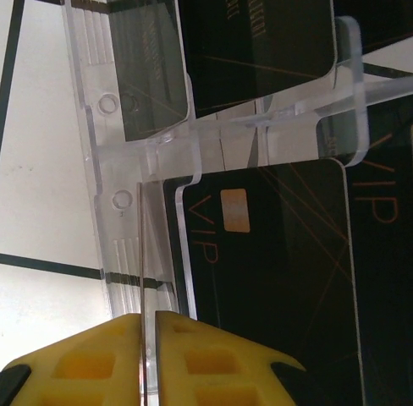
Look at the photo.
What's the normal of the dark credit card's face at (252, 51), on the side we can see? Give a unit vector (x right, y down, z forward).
(-0.70, 0.16, -0.70)
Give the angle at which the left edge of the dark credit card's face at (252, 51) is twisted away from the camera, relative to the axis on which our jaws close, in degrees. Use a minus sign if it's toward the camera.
54
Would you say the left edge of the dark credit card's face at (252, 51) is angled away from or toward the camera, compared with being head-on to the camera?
away
